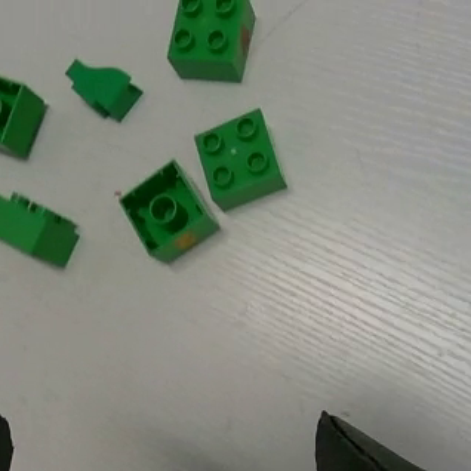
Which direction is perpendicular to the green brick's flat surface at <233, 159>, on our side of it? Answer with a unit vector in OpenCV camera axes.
(-0.22, -0.17, -0.96)
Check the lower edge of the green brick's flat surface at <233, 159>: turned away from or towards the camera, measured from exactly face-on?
towards
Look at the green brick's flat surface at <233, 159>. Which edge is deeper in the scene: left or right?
left
